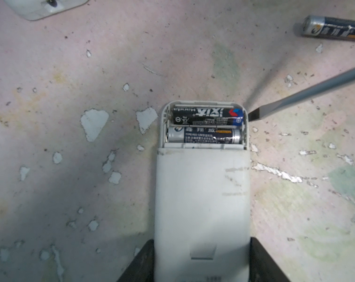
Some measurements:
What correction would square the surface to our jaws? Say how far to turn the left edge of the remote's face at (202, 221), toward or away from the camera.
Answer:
turn it away from the camera by 1 deg
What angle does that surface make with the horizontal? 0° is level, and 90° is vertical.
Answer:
2 deg
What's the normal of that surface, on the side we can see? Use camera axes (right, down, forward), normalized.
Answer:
x=-0.12, y=-0.16, z=-0.98
